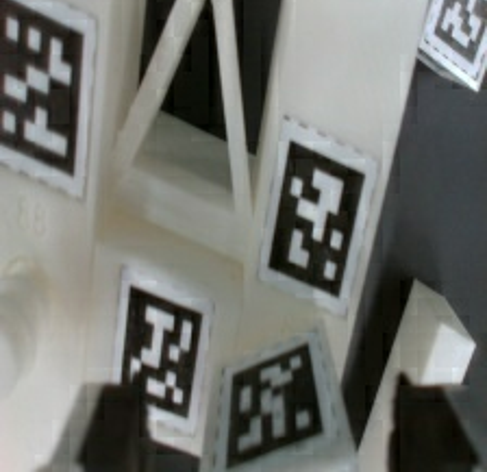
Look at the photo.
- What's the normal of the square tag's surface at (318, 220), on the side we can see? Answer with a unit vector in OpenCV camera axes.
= (-0.01, 0.32, -0.95)
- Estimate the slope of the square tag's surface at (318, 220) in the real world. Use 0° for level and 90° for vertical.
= 3°
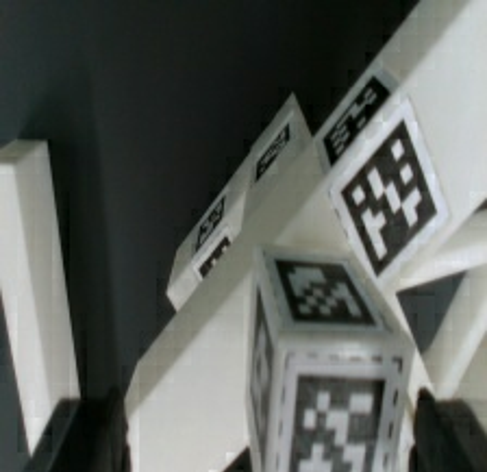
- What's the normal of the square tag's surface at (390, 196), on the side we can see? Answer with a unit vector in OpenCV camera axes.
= (-0.10, 0.42, -0.90)
